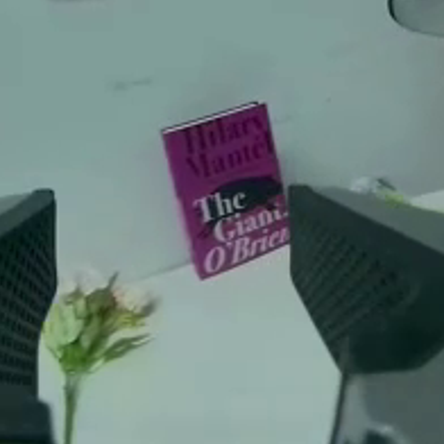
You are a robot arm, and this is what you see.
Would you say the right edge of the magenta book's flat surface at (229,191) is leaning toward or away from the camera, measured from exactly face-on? Away from the camera
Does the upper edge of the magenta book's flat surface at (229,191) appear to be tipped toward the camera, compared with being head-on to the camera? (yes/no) Yes
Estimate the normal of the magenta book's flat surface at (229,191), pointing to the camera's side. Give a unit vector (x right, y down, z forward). (0.37, 0.39, -0.84)
